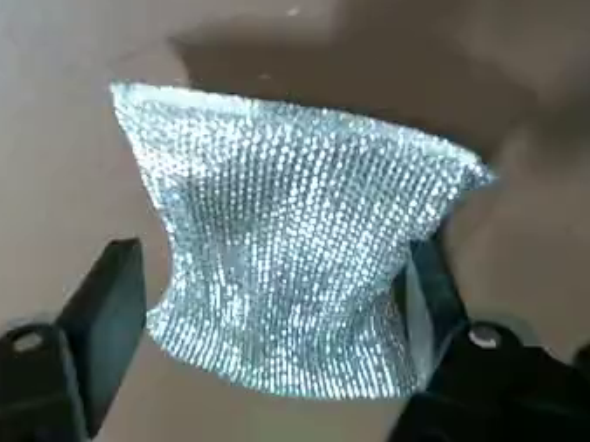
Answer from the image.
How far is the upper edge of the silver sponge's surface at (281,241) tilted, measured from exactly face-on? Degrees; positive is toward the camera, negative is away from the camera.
43

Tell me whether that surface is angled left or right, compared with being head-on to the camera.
Left.

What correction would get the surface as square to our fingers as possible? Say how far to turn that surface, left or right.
Turn it 5° right.

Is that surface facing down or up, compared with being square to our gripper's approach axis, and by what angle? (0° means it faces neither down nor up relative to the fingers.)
18° down.

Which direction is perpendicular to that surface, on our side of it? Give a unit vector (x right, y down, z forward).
x=-0.12, y=0.65, z=-0.75

